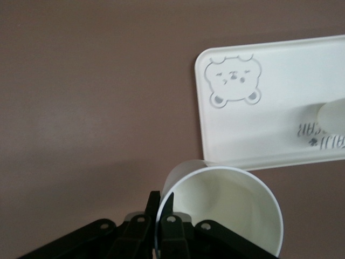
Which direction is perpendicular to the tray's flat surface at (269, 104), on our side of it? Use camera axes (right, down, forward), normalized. x=0.03, y=0.03, z=-1.00
